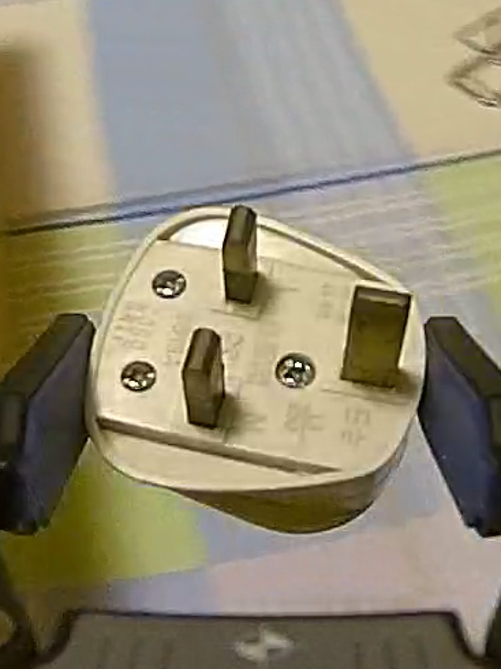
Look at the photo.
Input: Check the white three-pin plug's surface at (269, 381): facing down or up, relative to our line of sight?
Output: Up
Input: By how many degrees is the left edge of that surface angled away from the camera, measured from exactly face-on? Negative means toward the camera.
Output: -1
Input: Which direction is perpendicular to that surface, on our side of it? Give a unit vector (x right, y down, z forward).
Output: (0.00, -0.47, -0.88)
